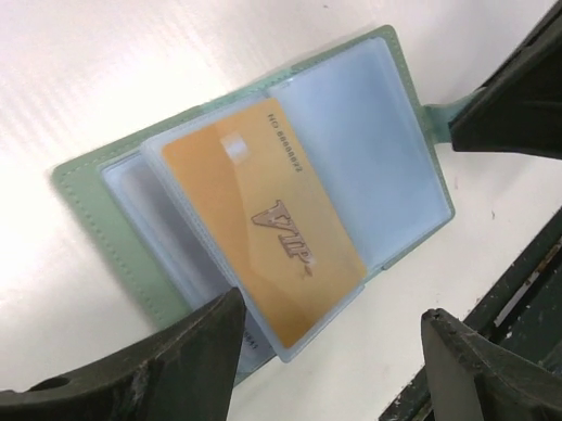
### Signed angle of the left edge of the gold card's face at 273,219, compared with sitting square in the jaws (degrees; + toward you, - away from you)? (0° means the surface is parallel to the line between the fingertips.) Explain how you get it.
Normal (right, down, forward): [0.47, -0.16, -0.87]
Line between the fingertips: [0.99, -0.01, -0.16]
Result: 38

